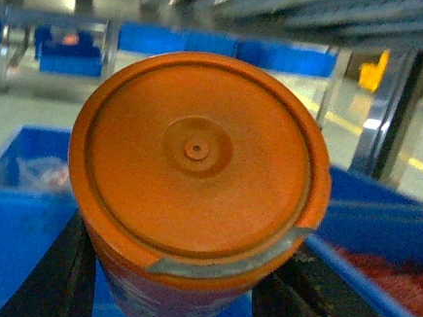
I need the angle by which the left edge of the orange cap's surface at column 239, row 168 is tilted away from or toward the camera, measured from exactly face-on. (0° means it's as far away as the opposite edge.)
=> 14° toward the camera.
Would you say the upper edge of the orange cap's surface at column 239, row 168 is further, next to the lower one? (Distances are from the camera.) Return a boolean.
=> True
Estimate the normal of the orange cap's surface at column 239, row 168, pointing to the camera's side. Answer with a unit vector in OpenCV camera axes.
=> x=0.18, y=-0.18, z=-0.97
